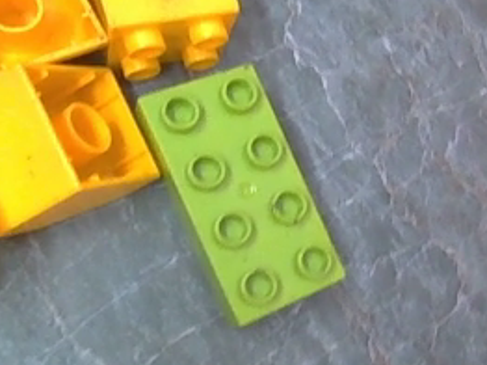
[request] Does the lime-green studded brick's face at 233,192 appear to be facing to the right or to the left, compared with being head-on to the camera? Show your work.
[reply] Normal (right, down, forward): (0.19, -0.21, -0.96)
Result: right
